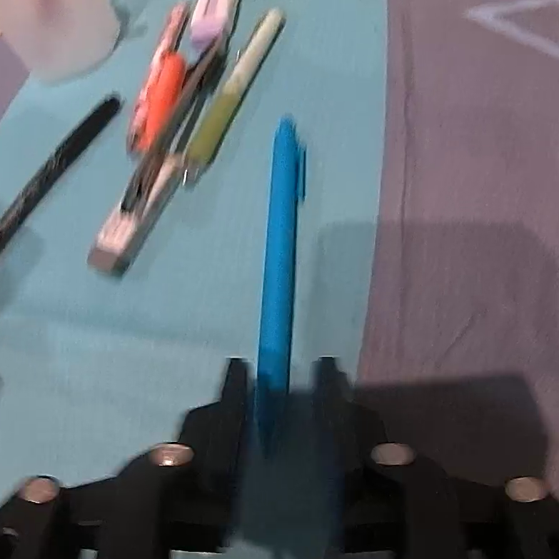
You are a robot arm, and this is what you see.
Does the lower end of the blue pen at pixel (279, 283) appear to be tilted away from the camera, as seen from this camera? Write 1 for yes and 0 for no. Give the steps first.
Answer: Ends: lower (268, 447); upper (290, 118)
Axis, upper to lower (right, down, forward): [-0.06, 0.93, -0.37]
Result: 0
